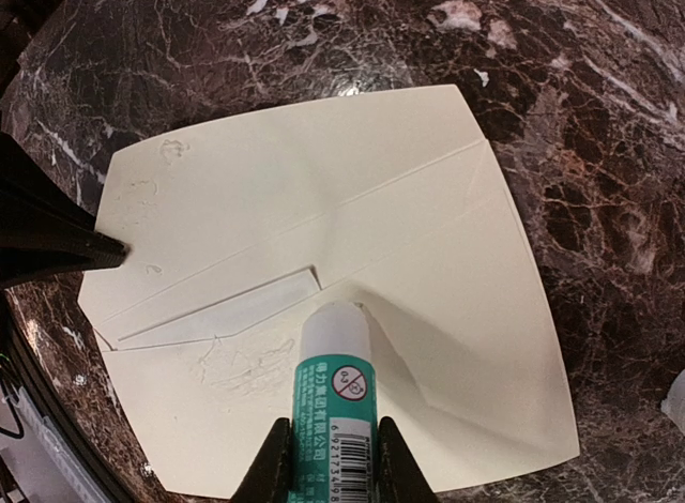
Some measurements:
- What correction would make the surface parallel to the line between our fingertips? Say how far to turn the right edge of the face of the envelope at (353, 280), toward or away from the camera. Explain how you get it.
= Normal (right, down, forward): x=-0.34, y=0.13, z=-0.93
Line between the fingertips: x=1.00, y=-0.01, z=0.02
Result: Turn it away from the camera by 21 degrees
